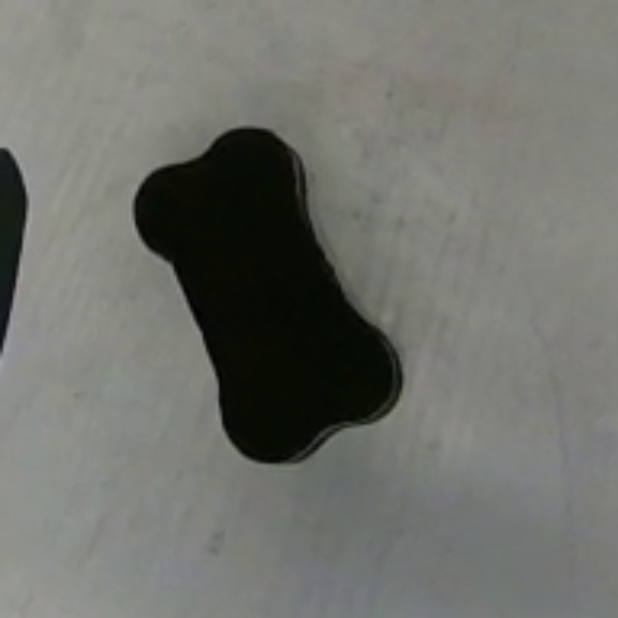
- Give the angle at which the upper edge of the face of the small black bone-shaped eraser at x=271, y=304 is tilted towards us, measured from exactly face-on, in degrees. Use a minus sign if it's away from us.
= -6
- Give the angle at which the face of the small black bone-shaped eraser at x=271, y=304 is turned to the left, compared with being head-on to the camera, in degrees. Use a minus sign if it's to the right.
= 9
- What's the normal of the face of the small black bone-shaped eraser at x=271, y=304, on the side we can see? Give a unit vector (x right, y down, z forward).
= [-0.13, -0.09, -0.99]
